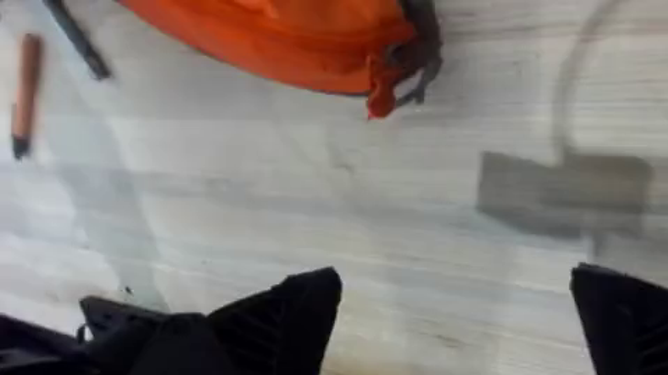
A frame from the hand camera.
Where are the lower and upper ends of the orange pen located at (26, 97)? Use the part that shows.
(18, 158) and (33, 34)
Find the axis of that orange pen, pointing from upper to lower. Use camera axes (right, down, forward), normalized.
x=-0.43, y=0.69, z=0.59
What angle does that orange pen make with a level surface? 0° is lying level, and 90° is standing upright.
2 degrees.
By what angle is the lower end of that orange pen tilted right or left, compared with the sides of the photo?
7 degrees left.
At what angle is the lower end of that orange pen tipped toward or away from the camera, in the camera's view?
39 degrees away from the camera.
